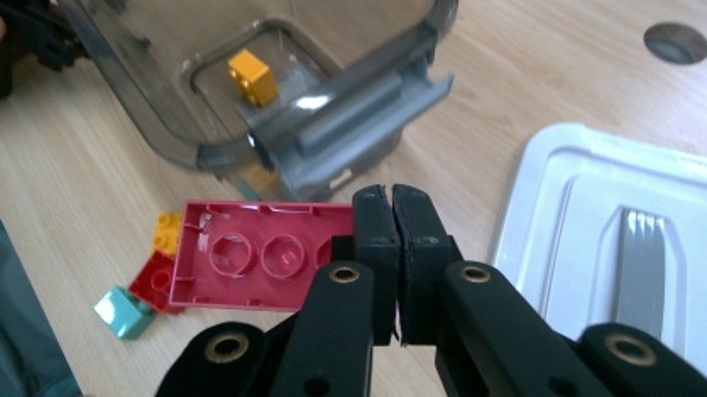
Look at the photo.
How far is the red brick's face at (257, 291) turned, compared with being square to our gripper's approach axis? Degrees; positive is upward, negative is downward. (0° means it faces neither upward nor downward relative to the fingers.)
32
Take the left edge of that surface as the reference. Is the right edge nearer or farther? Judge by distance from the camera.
nearer
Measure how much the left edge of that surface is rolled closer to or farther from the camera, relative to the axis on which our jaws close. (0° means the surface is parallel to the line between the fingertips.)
5 degrees farther
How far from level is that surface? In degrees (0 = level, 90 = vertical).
10 degrees
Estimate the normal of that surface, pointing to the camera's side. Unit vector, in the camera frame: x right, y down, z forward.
(-0.09, -0.22, -0.97)
